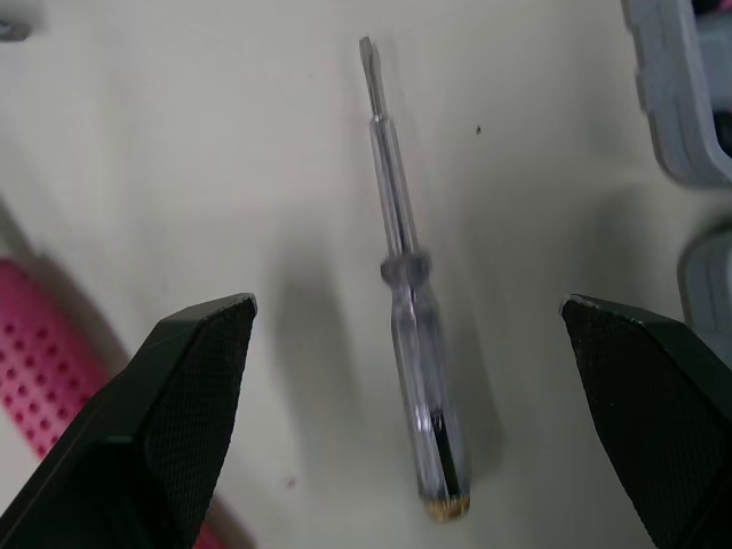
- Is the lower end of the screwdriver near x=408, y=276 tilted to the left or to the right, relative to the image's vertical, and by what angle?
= 10° to the right.
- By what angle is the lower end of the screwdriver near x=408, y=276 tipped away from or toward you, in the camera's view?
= 1° toward me.
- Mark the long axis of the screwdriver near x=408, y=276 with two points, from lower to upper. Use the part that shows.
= x=449, y=520 and x=366, y=37
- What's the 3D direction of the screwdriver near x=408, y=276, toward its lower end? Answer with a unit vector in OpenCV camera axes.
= (0.17, 0.99, -0.03)
